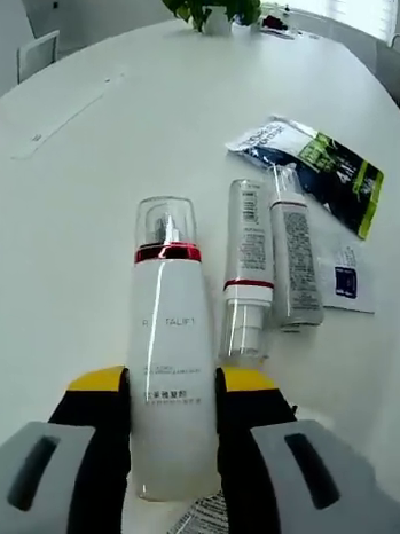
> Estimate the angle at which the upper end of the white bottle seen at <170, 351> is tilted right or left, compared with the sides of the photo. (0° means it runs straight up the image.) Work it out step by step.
Ends: upper <164, 197>; lower <177, 500>
Result: 2° left
